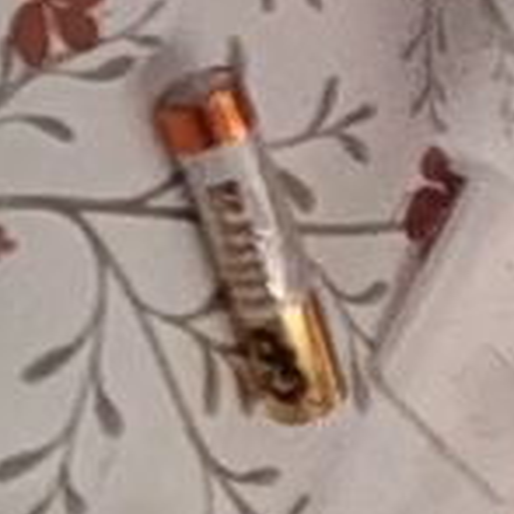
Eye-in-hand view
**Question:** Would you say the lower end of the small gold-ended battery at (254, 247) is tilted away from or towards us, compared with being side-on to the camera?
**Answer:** away from us

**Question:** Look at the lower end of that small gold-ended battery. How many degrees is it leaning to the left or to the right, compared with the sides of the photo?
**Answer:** to the right by 19 degrees

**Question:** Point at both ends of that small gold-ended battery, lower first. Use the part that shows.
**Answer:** (308, 423) and (191, 75)

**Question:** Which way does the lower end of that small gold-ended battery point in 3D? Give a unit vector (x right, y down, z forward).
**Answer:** (0.31, 0.84, 0.44)

